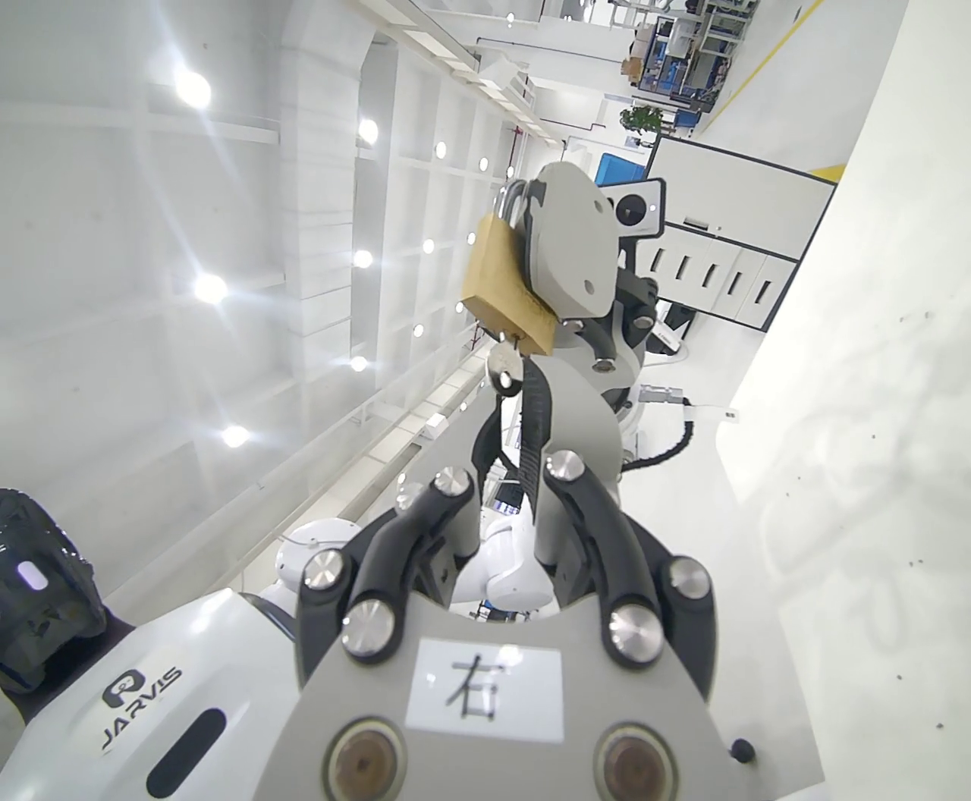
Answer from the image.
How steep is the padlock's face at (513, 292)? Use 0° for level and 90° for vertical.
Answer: 38 degrees.
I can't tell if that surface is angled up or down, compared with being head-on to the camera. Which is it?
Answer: Up.
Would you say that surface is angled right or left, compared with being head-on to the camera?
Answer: Right.
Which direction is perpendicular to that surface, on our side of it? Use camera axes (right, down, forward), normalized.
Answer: [0.73, -0.09, -0.68]
